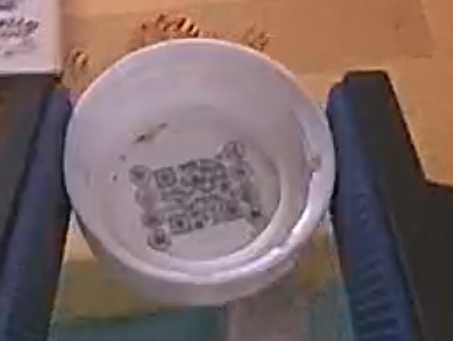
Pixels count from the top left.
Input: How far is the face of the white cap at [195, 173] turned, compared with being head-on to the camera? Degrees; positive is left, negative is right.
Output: -4
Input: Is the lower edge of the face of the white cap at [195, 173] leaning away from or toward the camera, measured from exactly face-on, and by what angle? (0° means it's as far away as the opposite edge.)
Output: toward the camera by 10 deg
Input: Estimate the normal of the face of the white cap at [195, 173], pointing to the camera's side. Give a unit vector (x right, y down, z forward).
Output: (0.10, -0.18, -0.98)
